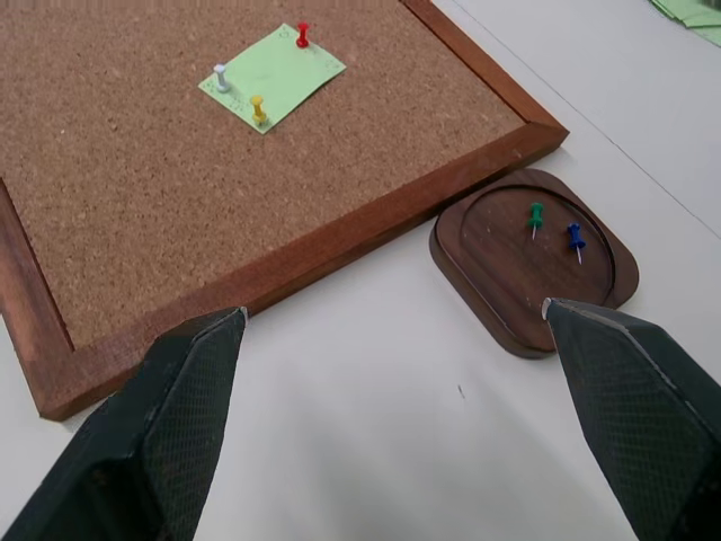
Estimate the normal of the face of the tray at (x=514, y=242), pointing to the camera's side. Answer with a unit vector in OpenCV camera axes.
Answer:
(0.14, -0.46, -0.88)
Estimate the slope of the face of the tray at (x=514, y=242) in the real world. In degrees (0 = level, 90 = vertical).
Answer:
3°
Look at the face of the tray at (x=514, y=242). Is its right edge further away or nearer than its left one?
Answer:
further away
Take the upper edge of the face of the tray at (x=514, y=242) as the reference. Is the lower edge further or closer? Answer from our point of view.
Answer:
closer
